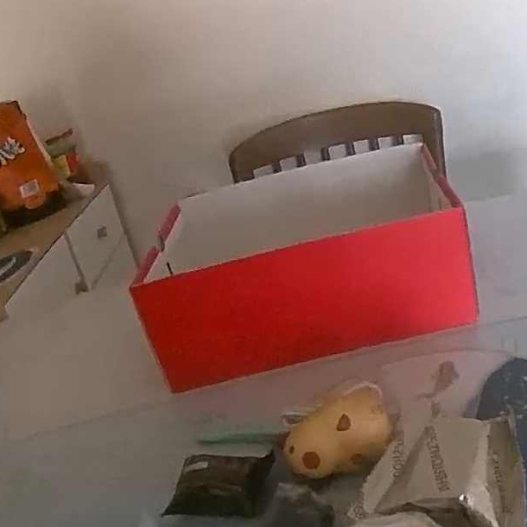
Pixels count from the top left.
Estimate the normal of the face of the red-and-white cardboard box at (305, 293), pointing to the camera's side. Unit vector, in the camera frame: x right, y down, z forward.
[-0.05, 0.45, -0.89]
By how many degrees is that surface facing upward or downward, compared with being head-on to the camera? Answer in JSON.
{"direction": "down", "degrees": 29}
